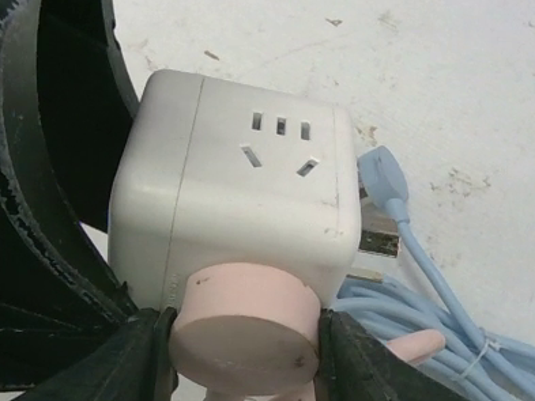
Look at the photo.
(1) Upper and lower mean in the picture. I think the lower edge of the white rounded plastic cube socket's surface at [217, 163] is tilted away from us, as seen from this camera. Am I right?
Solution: nope
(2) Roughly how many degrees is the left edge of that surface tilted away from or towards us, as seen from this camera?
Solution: towards by 11°
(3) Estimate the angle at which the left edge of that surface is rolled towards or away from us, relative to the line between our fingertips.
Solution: towards by 9°
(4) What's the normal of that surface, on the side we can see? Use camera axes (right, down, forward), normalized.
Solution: x=0.19, y=-0.69, z=-0.70
